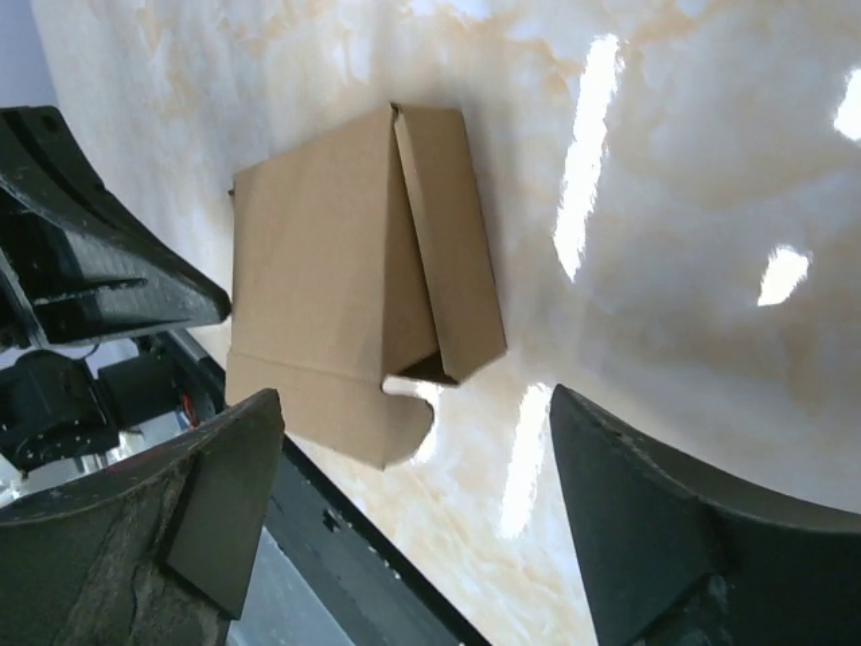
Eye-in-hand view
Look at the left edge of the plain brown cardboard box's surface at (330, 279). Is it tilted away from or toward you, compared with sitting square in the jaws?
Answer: away from me
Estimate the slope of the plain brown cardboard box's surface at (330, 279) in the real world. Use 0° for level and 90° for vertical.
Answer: 17 degrees
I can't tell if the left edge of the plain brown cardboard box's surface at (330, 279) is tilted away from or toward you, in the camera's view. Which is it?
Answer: away from me
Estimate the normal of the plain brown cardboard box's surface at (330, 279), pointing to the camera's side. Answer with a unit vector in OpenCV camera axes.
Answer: (-0.74, 0.00, -0.67)
